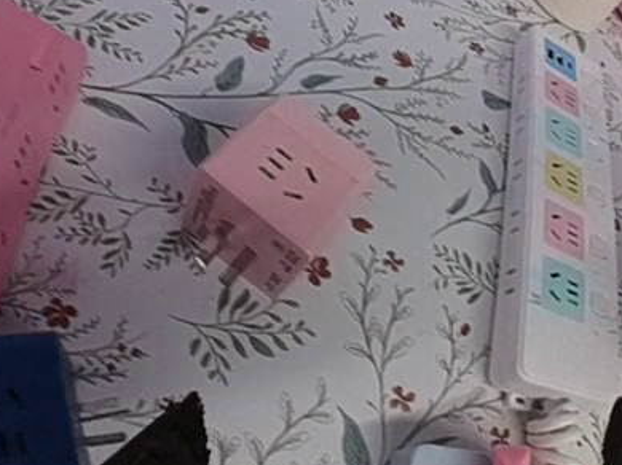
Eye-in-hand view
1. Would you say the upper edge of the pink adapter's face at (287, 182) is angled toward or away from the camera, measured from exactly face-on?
away
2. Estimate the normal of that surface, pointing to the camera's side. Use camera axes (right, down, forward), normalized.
x=0.33, y=-0.39, z=-0.86
